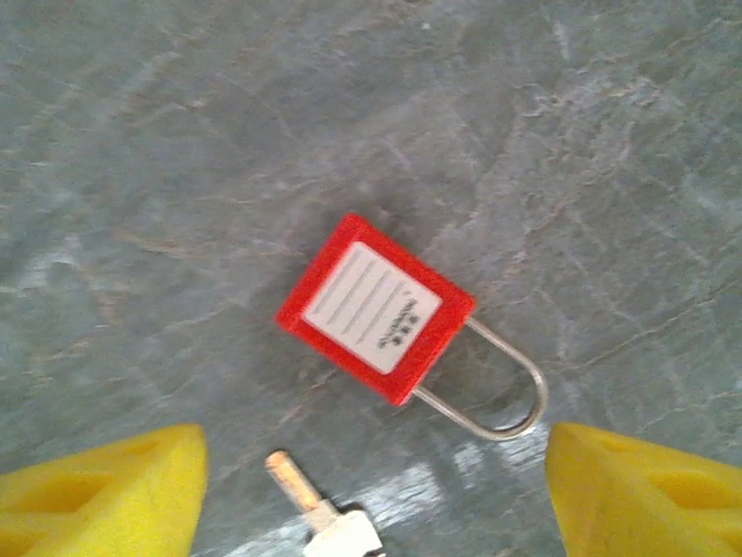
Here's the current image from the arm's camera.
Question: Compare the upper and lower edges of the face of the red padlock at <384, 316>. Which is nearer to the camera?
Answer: upper

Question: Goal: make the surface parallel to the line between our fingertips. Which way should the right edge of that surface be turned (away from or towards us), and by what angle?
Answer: 0 deg

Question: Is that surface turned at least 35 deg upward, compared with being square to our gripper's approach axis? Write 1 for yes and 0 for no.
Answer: 0

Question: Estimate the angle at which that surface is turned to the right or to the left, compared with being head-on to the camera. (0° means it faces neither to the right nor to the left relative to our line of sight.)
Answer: 1 deg right

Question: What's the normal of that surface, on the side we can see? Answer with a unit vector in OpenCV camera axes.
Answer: (0.00, 0.08, -1.00)

